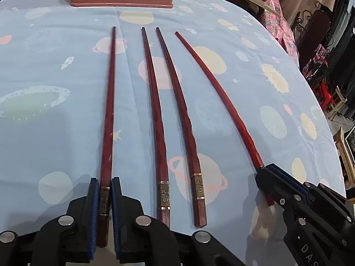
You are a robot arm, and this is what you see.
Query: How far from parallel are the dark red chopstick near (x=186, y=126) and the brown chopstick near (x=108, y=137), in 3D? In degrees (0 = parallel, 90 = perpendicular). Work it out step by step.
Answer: Ends: lower (x=201, y=227); upper (x=156, y=27)
Axis, upper to lower (right, down, forward): x=0.16, y=0.87, z=-0.47
Other ends: upper (x=114, y=26); lower (x=101, y=247)
Other axis, lower to upper: x=-0.13, y=-0.86, z=0.49
Result: 2 deg
